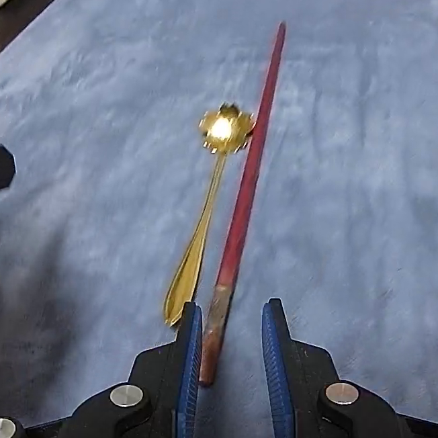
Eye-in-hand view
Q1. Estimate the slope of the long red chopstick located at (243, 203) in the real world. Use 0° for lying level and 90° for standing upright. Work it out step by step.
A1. Ends: upper (283, 22); lower (202, 385)
Axis, lower to upper (right, down, forward): [0.21, -0.82, 0.53]
Up: [-0.23, -0.55, -0.80]
Result: 1 deg

